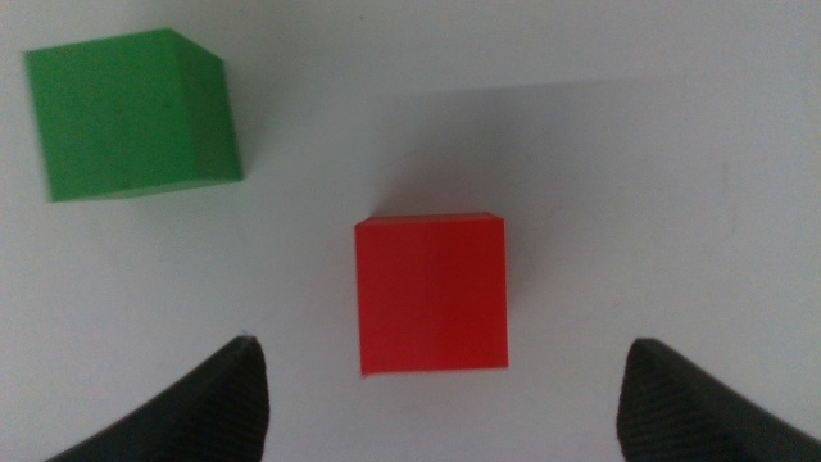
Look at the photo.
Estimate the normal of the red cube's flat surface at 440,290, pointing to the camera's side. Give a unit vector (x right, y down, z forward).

x=-0.02, y=0.10, z=-1.00

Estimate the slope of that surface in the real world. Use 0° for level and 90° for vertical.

0 degrees

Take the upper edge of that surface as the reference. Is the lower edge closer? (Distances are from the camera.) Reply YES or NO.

NO

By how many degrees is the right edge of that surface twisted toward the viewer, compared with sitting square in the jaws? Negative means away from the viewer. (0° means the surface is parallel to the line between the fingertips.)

1

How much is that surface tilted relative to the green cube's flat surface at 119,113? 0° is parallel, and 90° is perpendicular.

5 degrees

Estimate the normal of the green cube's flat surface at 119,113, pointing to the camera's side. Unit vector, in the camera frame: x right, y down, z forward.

x=0.05, y=0.14, z=-0.99

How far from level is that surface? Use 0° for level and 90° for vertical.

4 degrees

